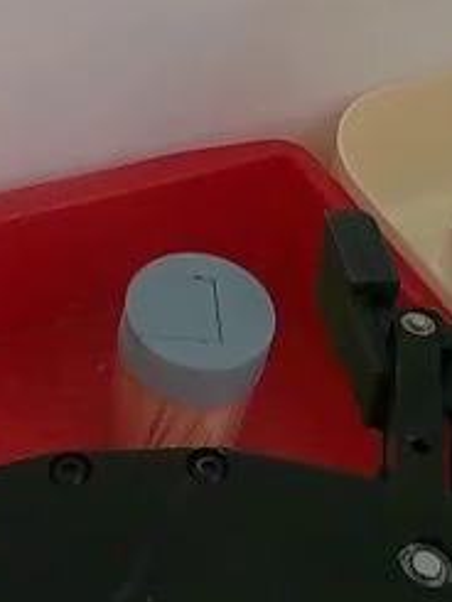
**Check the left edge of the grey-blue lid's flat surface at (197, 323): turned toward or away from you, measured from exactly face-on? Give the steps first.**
Normal (right, down, forward): x=0.15, y=-0.64, z=-0.76
Result: toward me

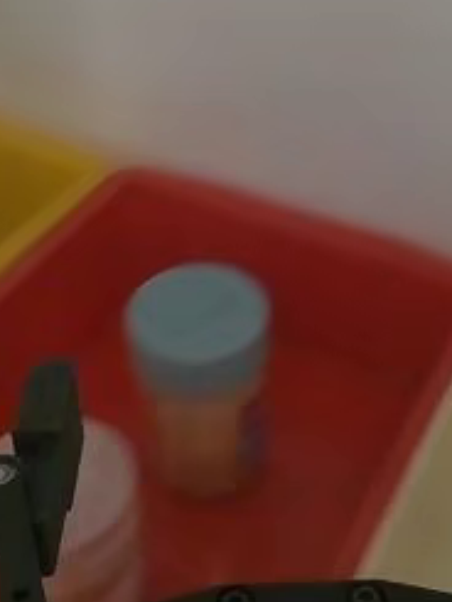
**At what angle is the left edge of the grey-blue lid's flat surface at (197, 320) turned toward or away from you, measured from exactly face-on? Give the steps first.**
Normal (right, down, forward): x=-0.03, y=-0.70, z=-0.71
Result: away from me by 4 degrees

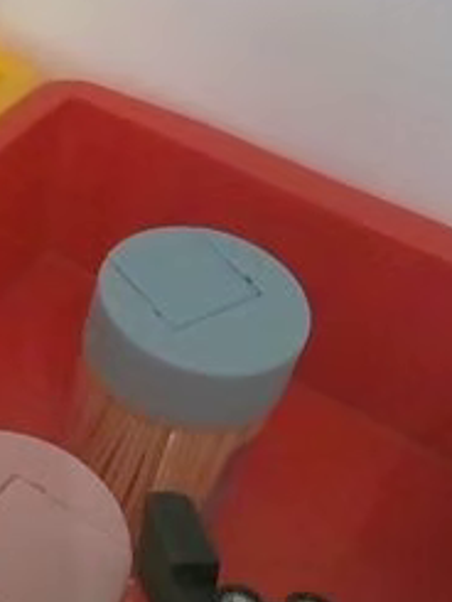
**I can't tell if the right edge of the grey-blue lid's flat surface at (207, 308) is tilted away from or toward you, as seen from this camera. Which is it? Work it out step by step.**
Normal (right, down, forward): x=0.26, y=-0.67, z=-0.69
Result: away from me

